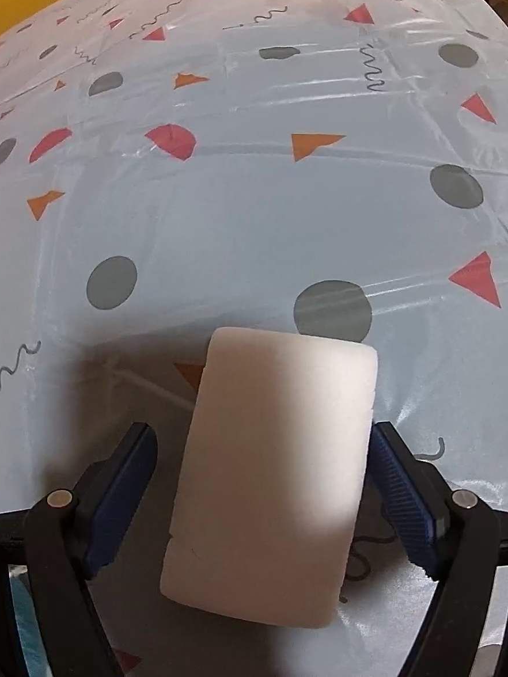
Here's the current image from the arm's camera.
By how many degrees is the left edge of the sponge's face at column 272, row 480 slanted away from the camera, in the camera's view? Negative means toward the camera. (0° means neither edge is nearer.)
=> 5
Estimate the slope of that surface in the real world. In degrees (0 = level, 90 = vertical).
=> 1 degree.
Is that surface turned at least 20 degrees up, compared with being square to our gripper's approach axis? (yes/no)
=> Yes.
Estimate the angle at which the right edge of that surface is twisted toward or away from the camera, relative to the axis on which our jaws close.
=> 7 degrees toward.
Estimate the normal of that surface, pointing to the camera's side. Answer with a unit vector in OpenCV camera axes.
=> (-0.13, -0.32, -0.94)
